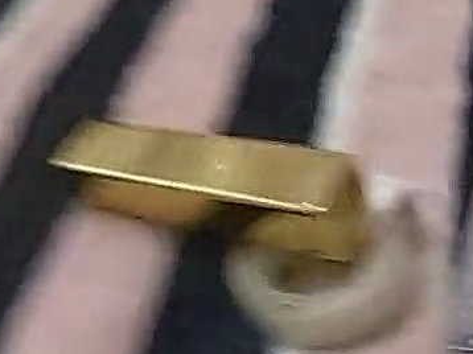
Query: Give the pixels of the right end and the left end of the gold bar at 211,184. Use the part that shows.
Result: 371,218 and 53,149
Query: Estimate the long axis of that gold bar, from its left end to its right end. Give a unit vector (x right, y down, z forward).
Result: (0.77, 0.16, -0.61)
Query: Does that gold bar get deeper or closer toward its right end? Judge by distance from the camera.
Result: closer
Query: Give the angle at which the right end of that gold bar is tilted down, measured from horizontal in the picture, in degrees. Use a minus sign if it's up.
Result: 12
